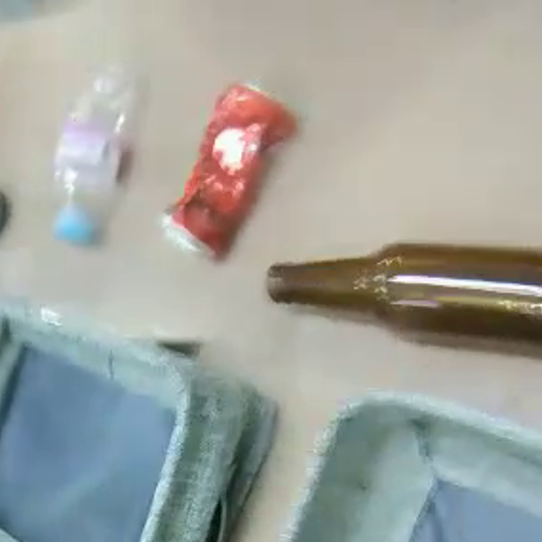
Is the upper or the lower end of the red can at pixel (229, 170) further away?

the upper end

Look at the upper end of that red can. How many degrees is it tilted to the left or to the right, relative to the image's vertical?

23° to the right

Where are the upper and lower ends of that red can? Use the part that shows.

(262, 91) and (195, 248)

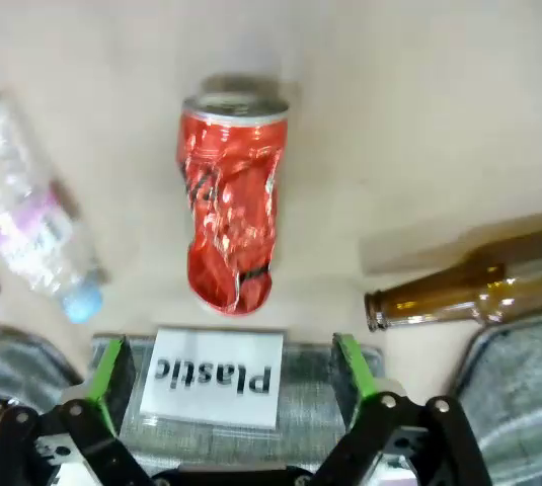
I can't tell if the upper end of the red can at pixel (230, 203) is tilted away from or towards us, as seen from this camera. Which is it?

towards us

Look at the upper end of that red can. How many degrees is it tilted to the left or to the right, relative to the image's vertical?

1° to the right

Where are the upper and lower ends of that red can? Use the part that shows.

(232, 92) and (227, 314)

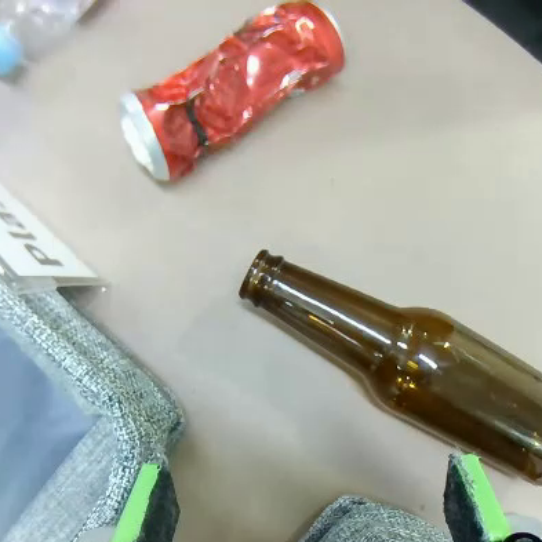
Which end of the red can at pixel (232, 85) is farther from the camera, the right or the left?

the right end

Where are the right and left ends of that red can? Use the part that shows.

(336, 23) and (134, 156)

